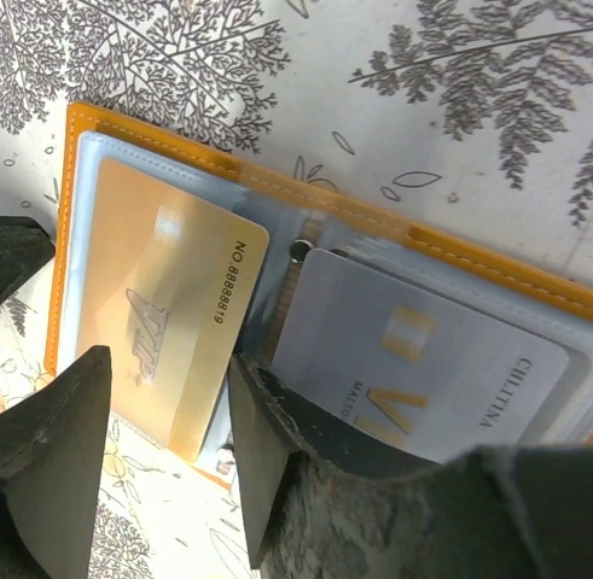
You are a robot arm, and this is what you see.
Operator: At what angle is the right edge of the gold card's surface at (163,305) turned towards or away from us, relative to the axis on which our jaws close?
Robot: towards by 35 deg
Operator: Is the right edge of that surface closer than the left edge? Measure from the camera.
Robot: yes
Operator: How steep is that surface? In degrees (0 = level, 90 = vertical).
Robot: 2 deg
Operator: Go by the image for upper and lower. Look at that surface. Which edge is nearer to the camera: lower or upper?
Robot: upper
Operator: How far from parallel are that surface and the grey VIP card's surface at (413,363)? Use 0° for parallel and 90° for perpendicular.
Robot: 6 deg
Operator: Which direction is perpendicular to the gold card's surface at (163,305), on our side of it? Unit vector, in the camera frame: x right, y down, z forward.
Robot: (-0.38, 0.28, -0.88)
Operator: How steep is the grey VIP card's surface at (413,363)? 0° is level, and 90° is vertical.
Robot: 6 deg
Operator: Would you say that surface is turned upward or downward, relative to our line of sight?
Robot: down
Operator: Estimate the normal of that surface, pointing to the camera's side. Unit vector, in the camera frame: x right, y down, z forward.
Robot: (-0.29, 0.25, -0.92)
